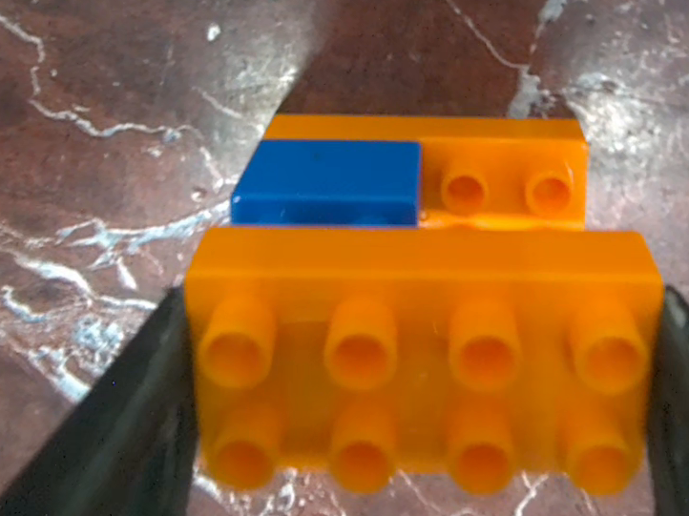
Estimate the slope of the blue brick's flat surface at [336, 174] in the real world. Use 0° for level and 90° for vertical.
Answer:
85 degrees
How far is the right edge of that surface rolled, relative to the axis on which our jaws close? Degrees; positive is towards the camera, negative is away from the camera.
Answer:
0
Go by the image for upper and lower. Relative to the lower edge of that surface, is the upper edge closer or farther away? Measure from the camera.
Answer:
Farther away
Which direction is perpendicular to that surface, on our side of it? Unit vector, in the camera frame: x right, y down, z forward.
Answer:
(-0.04, -0.76, -0.65)
